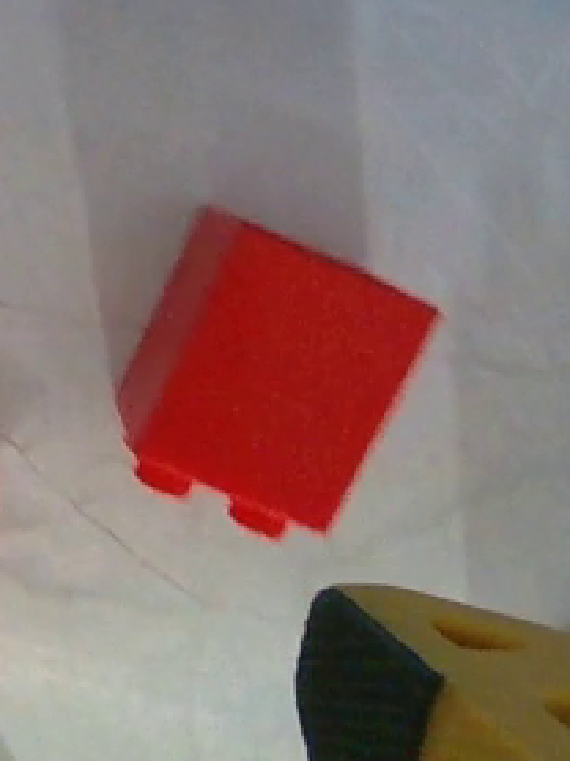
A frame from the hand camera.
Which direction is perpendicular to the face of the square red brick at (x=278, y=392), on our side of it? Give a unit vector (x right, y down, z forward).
(0.21, 0.24, -0.95)
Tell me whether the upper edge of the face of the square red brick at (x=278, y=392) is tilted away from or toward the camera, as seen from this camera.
toward
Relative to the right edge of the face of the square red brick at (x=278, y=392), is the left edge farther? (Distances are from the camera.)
no
